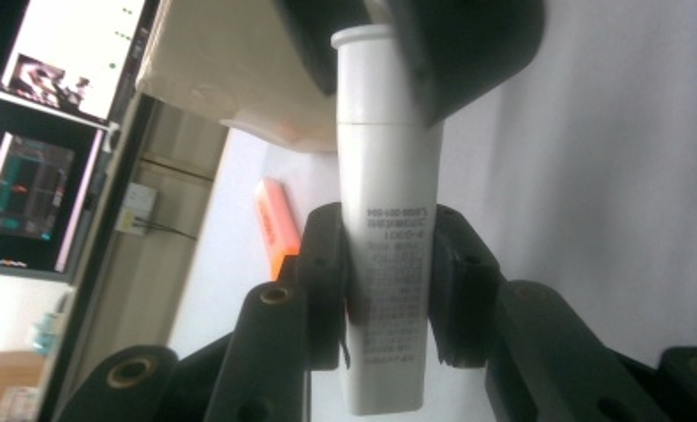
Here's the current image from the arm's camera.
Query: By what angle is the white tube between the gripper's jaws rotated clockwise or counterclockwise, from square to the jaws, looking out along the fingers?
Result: Counterclockwise by 3 degrees
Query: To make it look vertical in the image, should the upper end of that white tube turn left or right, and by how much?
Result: Turn it right by 2 degrees
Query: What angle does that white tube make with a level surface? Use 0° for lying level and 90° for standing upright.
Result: 25 degrees
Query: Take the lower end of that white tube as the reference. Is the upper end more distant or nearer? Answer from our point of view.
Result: Nearer
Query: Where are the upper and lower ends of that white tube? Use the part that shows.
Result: [380, 25] and [391, 414]
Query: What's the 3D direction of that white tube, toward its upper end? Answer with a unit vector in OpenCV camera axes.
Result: [-0.05, -0.97, -0.23]
